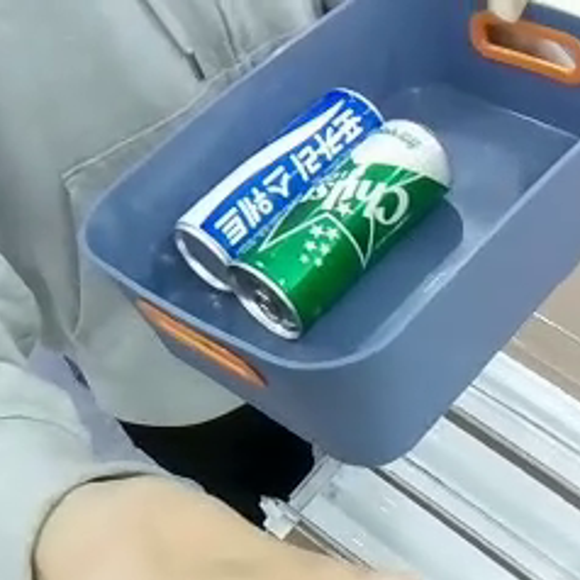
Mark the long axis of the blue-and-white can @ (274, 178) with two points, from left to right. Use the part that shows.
(185, 261) and (366, 98)

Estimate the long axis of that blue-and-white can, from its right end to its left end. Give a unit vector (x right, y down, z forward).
x=-0.66, y=0.67, z=-0.34

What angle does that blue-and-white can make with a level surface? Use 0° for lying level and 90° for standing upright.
0 degrees

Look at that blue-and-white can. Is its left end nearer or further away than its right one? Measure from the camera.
nearer

